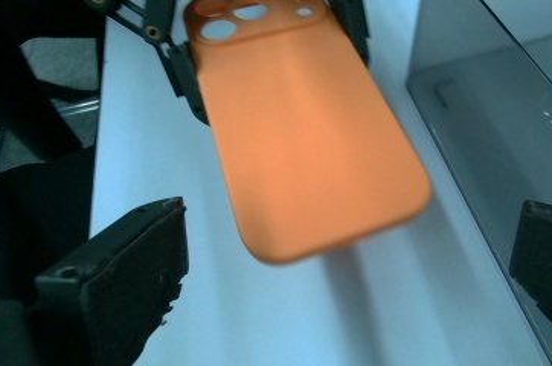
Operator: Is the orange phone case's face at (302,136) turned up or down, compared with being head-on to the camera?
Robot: up
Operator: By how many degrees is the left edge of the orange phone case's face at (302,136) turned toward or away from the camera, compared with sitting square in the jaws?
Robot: 0°
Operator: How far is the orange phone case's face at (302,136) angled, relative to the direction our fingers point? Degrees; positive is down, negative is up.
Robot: -45
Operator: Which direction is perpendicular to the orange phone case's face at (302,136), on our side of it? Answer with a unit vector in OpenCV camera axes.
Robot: x=-0.10, y=-0.45, z=-0.89
